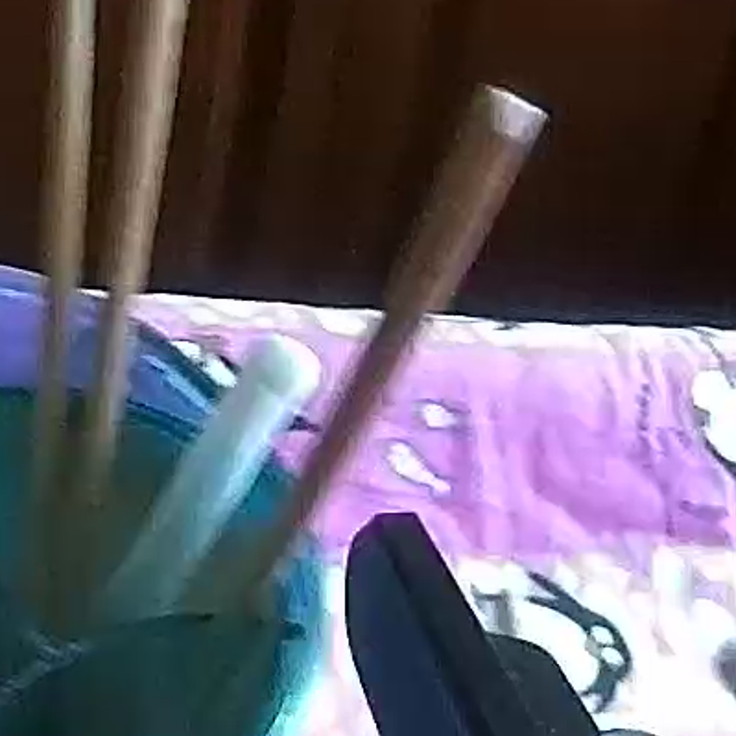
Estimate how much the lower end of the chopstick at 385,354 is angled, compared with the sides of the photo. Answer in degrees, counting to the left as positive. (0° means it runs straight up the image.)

29

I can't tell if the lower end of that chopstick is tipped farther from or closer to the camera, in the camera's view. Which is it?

Farther

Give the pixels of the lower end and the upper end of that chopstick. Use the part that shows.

238,604 and 519,97

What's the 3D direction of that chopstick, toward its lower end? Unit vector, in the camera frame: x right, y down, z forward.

x=-0.48, y=0.85, z=0.21

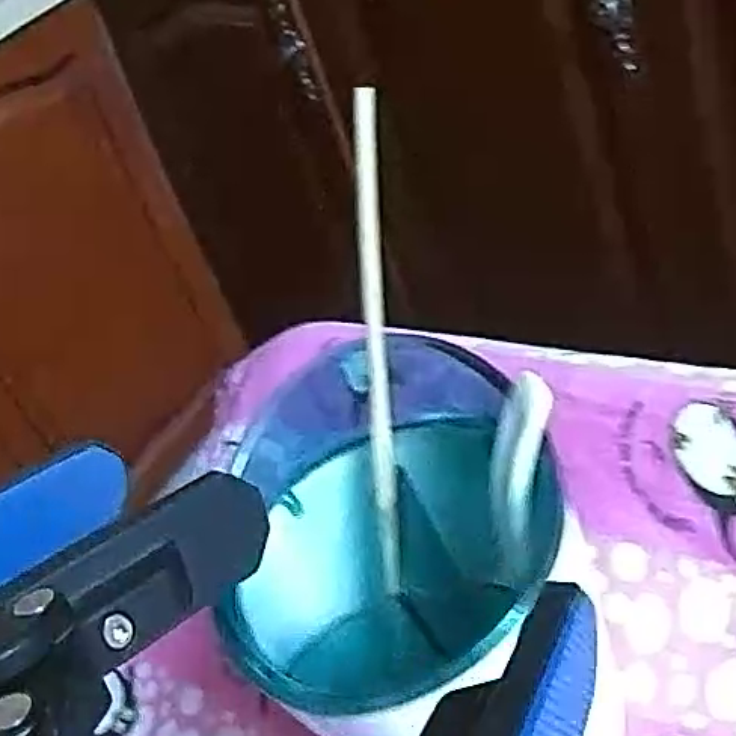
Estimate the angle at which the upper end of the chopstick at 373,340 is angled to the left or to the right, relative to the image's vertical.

3 degrees left

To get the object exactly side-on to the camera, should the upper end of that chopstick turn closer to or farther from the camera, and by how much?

Turn it 9 degrees farther from the camera

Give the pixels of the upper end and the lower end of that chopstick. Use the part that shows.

368,84 and 398,596

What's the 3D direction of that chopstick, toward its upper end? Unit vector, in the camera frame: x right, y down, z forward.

x=-0.07, y=-0.98, z=-0.18

